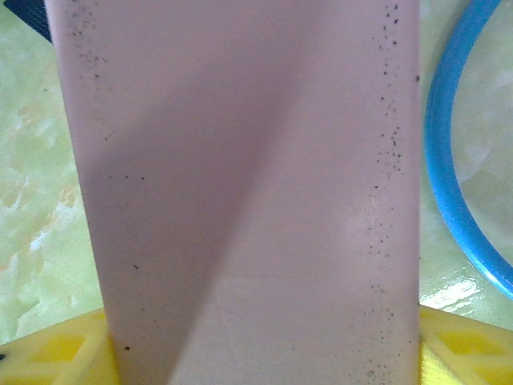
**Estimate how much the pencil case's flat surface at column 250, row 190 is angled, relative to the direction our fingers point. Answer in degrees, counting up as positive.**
15

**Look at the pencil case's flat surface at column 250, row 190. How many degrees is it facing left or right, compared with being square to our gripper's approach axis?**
Left by 1 degree.

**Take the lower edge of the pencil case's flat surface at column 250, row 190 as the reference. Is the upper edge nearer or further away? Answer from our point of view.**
Nearer.

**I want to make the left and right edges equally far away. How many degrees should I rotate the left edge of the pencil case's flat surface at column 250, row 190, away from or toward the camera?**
Turn it toward the camera by 3 degrees.

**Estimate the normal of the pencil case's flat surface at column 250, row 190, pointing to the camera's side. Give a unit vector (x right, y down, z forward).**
(-0.04, 0.16, -0.99)

